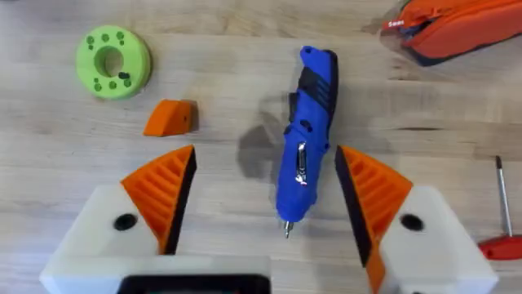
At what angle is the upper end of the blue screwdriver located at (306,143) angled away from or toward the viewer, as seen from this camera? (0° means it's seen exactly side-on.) toward by 1°
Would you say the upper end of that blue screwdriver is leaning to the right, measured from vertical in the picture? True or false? true
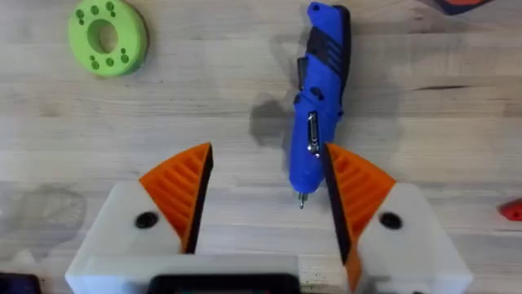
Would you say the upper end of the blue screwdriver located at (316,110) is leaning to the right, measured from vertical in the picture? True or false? true
